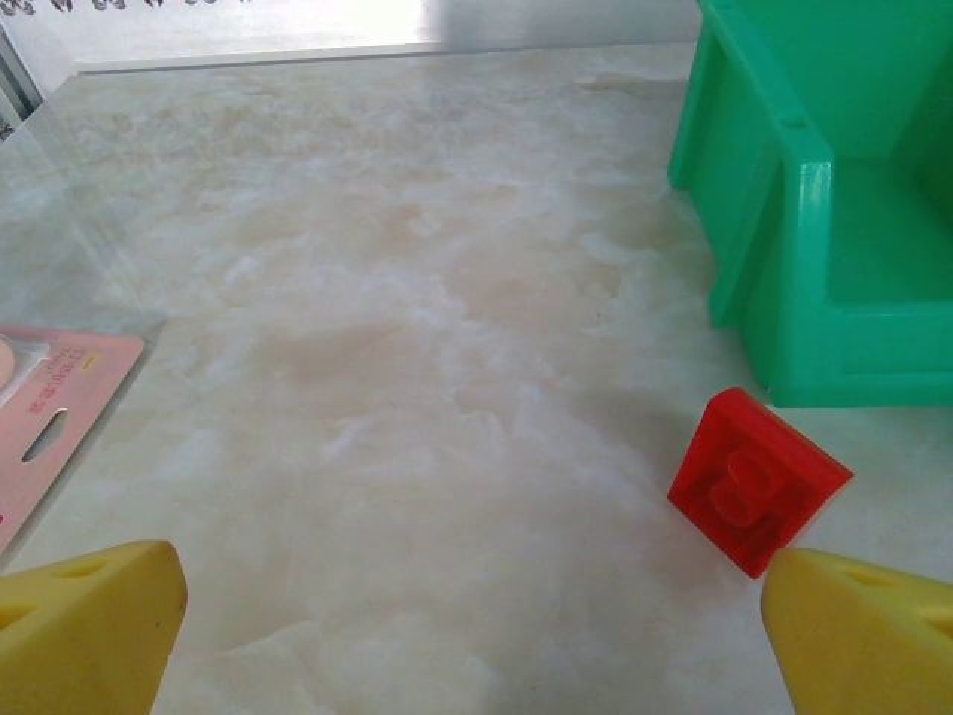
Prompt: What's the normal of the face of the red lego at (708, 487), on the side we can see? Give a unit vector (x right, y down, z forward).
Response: x=-0.83, y=0.43, z=-0.36

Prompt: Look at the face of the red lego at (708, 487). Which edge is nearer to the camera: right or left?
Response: The right edge.

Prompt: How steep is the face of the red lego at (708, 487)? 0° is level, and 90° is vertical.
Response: 89 degrees.

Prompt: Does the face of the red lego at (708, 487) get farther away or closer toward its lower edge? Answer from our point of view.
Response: Farther away.

